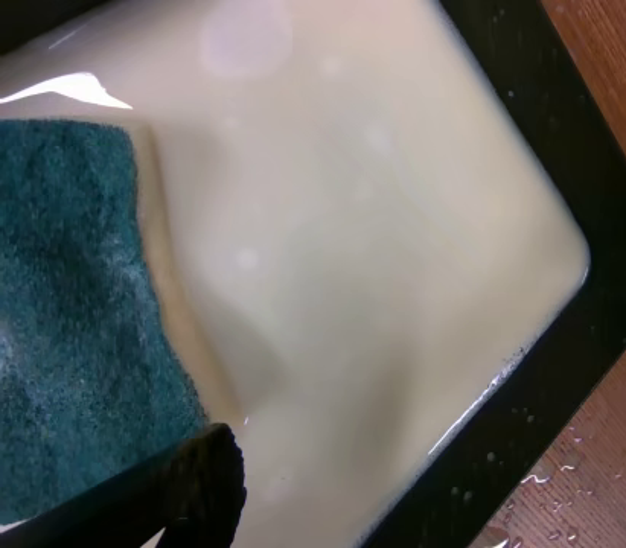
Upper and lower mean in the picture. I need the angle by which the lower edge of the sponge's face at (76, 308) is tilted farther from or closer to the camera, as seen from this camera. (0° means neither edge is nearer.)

6 degrees farther

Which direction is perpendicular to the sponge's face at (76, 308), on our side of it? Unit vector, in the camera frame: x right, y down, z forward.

(0.34, 0.05, -0.94)

